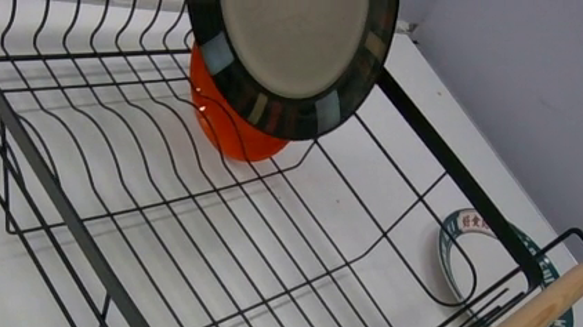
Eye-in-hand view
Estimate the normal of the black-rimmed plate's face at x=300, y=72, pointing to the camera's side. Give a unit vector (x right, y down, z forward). [-0.53, 0.23, -0.82]
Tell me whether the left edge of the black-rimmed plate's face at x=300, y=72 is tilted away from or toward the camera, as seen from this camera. Away.
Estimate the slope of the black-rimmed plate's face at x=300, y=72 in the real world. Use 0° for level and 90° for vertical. 84°.
